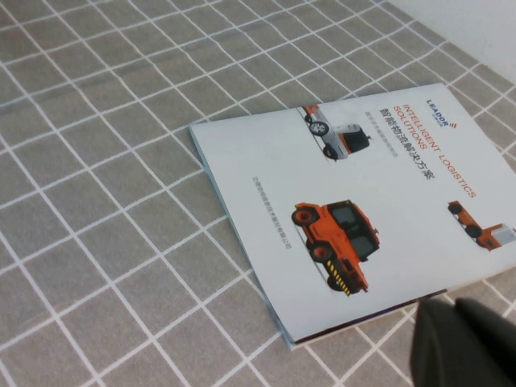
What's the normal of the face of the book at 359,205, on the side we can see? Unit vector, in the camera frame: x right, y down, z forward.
(0.20, -0.60, -0.77)

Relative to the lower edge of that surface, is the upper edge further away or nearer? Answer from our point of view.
Further away.

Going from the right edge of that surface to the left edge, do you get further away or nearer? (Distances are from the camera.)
Nearer.

